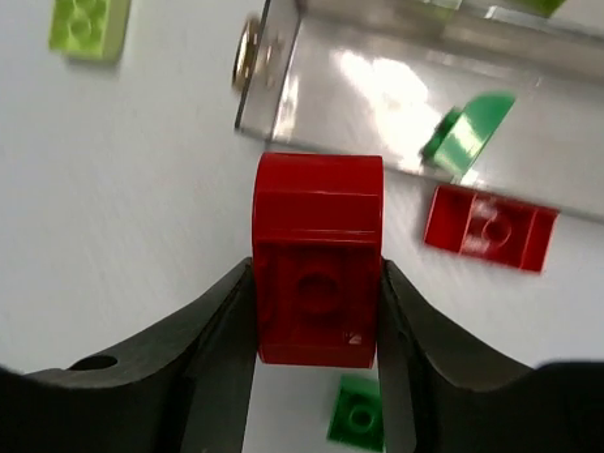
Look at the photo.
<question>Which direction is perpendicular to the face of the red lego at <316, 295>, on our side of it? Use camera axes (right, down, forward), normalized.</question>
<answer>x=-0.11, y=0.30, z=-0.95</answer>
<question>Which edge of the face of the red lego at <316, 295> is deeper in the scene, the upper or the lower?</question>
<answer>lower</answer>
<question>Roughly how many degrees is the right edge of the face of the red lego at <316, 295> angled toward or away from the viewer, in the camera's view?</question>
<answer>5 deg toward</answer>
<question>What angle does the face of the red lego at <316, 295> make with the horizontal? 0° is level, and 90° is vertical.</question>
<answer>15 deg</answer>
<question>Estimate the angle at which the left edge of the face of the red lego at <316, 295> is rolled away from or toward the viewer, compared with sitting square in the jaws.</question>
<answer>2 deg away</answer>
